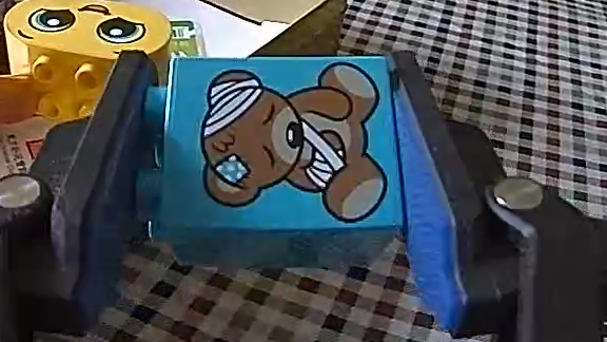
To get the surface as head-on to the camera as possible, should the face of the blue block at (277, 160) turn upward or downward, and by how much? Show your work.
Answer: Normal (right, down, forward): [0.05, -0.32, -0.95]
Result: Turn it 20° downward
